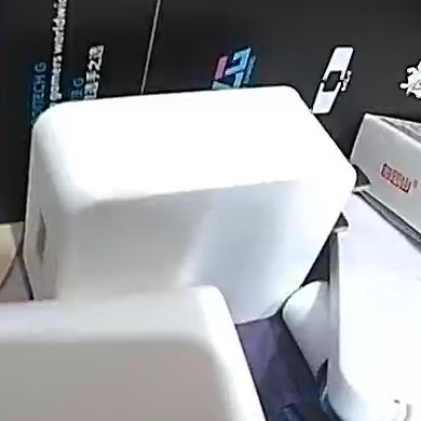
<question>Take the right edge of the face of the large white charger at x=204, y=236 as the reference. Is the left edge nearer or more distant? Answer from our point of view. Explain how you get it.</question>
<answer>Normal (right, down, forward): (0.39, 0.69, -0.62)
Result: nearer</answer>
